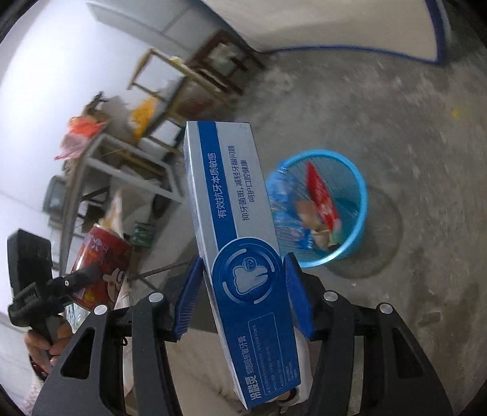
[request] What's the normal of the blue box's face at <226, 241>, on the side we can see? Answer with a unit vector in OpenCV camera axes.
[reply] (0.20, -0.21, -0.96)
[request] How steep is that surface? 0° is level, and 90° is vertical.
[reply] 55°.
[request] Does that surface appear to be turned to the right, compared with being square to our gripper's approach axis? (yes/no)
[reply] Yes.
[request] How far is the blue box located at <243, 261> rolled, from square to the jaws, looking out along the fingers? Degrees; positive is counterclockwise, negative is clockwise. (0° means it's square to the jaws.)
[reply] 13
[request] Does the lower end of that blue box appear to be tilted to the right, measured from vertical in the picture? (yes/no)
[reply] Yes.
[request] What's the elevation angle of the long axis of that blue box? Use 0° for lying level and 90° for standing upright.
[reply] 19°.
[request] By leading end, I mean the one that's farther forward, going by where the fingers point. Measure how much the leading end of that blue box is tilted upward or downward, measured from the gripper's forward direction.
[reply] Up by 66°.
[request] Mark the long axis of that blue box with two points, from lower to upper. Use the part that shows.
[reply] <275, 403> and <213, 116>
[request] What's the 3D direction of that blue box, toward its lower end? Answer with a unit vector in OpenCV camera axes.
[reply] (0.21, 0.96, -0.17)
